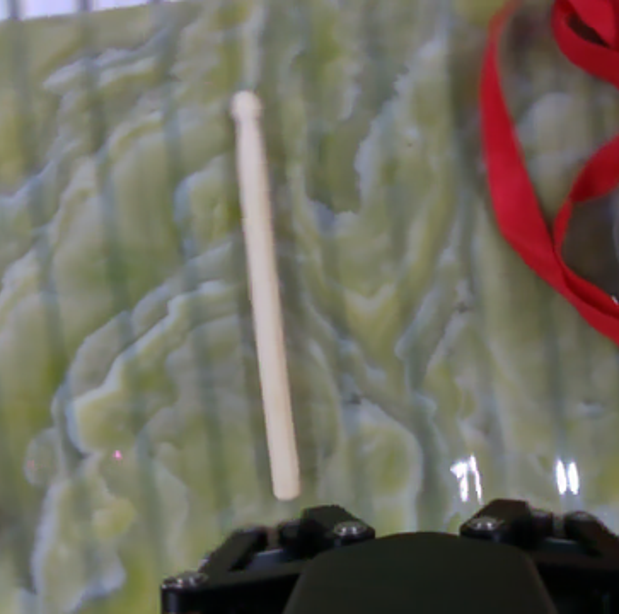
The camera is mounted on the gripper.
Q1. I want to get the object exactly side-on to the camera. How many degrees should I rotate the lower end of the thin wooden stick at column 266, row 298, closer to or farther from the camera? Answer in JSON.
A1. {"turn": "none", "degrees": 0}

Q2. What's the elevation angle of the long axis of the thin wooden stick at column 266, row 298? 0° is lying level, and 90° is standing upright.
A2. 0 deg.

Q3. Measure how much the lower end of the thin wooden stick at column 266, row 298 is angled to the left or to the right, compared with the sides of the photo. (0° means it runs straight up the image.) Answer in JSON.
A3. {"direction": "right", "degrees": 6}

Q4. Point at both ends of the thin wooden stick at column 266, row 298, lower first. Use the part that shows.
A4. column 287, row 499 and column 243, row 92

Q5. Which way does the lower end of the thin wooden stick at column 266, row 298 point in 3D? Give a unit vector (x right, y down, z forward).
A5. x=0.10, y=0.99, z=0.02

